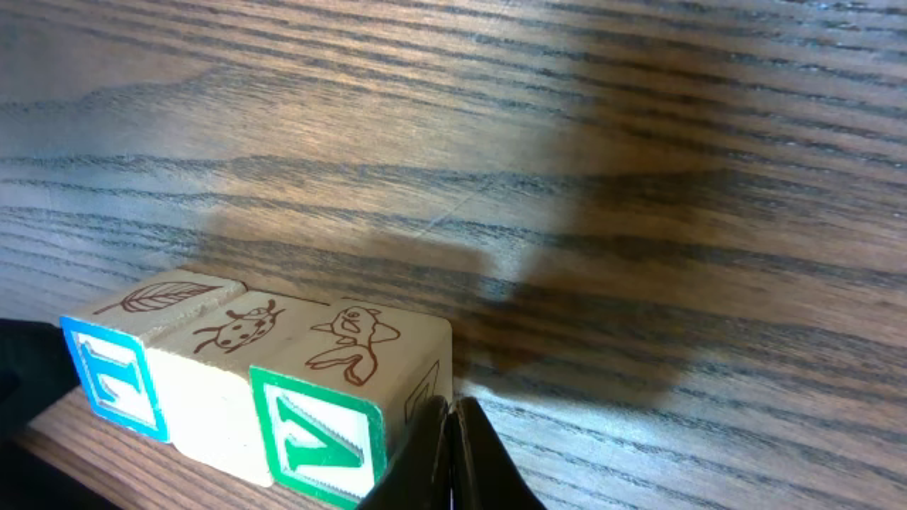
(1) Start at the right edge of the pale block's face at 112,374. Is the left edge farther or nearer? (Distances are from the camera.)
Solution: Farther.
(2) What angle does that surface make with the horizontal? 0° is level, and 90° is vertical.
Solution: 2 deg.
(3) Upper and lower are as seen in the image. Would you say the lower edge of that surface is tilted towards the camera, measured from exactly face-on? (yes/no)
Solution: No.
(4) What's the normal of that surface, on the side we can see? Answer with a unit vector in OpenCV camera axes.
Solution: x=-0.37, y=0.32, z=-0.87
